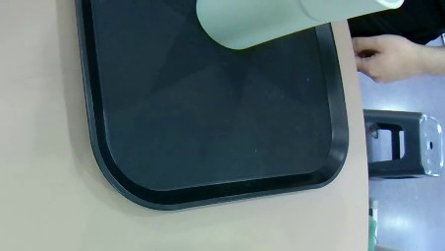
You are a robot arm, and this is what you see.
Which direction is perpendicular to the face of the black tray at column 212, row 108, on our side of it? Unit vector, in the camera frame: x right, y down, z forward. [0.52, -0.12, -0.85]
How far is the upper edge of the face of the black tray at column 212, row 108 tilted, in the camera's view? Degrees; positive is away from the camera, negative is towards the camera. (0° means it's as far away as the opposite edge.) 11
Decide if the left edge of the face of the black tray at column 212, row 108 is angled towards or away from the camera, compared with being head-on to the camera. towards
